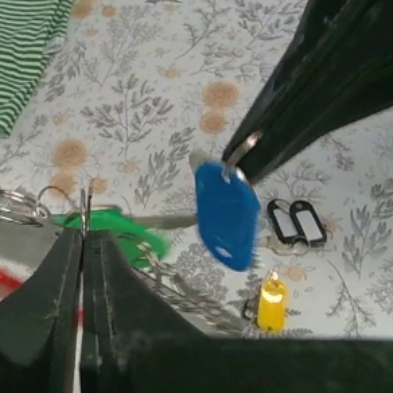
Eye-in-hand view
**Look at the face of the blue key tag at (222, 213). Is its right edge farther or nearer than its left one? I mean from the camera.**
Nearer

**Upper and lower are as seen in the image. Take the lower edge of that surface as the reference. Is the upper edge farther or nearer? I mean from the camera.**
Nearer

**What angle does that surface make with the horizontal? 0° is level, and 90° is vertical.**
73 degrees

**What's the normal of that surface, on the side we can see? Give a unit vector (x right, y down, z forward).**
(-0.47, 0.57, -0.68)

